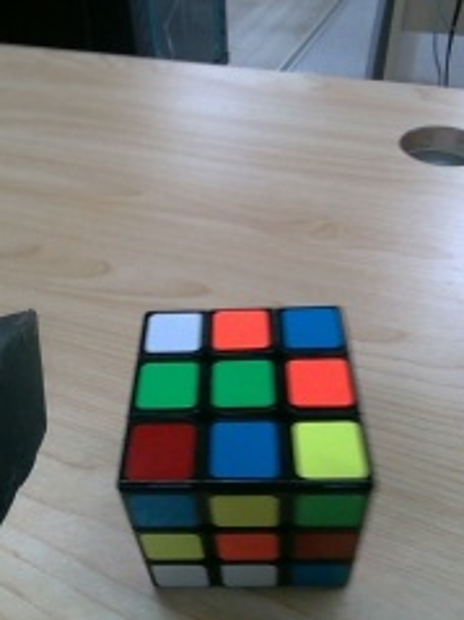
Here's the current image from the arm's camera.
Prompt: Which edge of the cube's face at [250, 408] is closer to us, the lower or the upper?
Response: The lower edge

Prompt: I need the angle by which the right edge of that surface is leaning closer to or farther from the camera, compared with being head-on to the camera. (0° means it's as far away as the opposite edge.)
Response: Closer to the camera by 1 deg

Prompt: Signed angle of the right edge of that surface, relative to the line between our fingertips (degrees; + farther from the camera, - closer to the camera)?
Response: -4

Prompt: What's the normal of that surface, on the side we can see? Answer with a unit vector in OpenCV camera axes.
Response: (-0.03, -0.71, -0.70)

